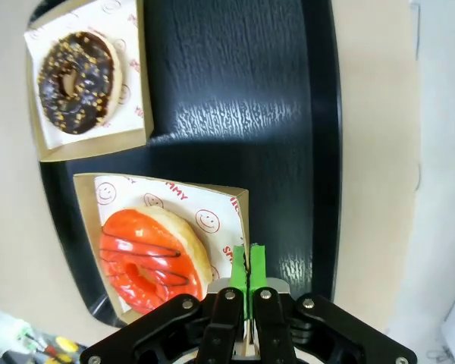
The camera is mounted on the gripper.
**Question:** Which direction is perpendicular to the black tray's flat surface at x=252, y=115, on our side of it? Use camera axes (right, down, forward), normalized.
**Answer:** (-0.17, 0.28, -0.94)

